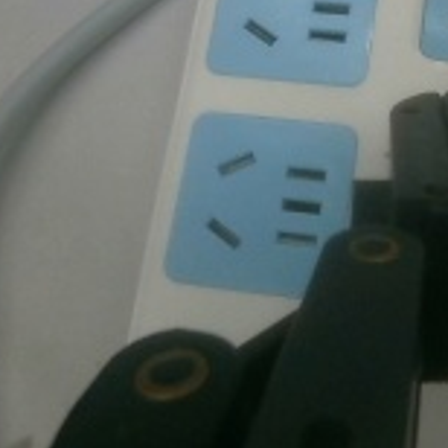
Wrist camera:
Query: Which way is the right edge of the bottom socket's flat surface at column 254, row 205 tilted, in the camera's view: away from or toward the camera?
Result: Toward the camera
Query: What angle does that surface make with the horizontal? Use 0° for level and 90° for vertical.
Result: 0°
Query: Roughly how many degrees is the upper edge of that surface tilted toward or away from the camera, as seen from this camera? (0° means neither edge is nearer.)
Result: 8° away from the camera
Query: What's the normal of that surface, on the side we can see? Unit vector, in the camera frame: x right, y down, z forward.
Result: x=-0.28, y=-0.11, z=-0.95
